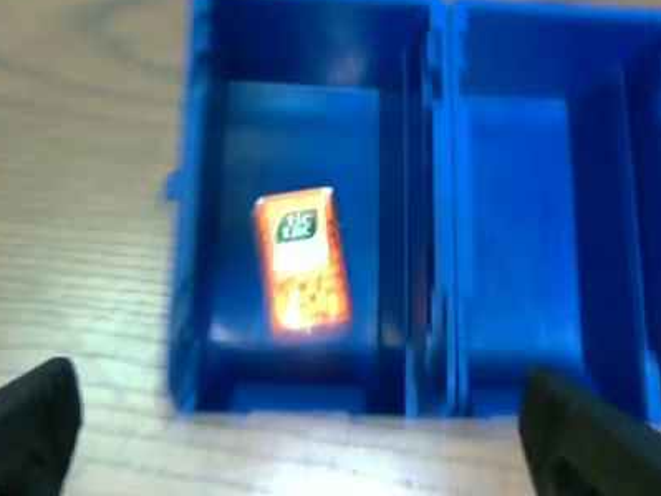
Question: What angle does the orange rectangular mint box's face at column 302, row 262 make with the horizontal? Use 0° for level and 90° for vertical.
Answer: 3 degrees.

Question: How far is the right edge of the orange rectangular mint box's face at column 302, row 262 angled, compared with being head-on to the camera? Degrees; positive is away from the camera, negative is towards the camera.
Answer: 4

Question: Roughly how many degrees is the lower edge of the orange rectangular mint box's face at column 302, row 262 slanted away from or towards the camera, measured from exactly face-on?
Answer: Towards by 4 degrees.

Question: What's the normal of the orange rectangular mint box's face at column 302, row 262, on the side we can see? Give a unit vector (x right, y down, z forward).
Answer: (0.13, -0.09, -0.99)

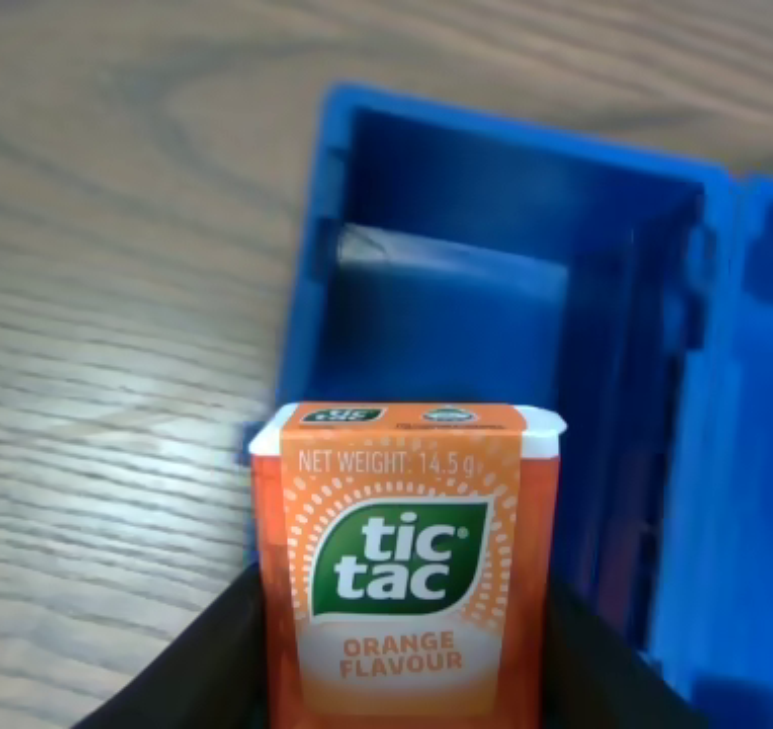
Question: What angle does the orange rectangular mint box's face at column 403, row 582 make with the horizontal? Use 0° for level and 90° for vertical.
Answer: 17 degrees.

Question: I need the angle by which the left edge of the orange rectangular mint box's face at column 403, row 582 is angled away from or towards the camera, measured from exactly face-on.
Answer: Away by 2 degrees.

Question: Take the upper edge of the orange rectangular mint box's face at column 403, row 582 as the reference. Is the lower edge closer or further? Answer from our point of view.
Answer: Further.

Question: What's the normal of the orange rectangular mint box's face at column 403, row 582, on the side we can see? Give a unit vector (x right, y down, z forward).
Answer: (-0.05, 0.14, -0.99)

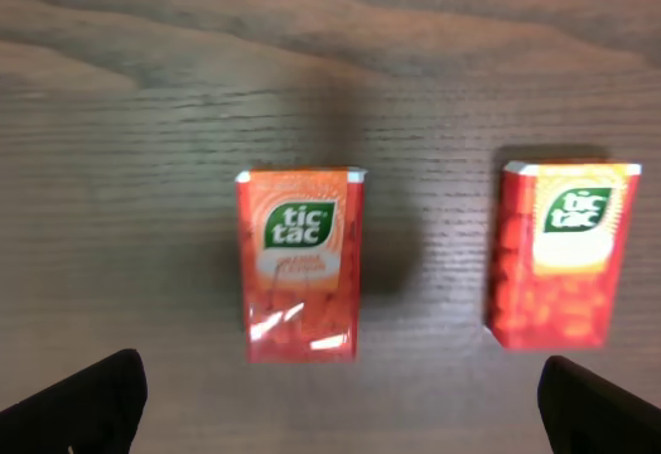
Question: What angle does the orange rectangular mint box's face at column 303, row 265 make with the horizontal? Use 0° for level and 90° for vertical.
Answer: 2 degrees.

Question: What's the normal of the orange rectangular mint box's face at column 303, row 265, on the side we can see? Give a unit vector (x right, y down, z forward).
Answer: (0.05, 0.25, -0.97)

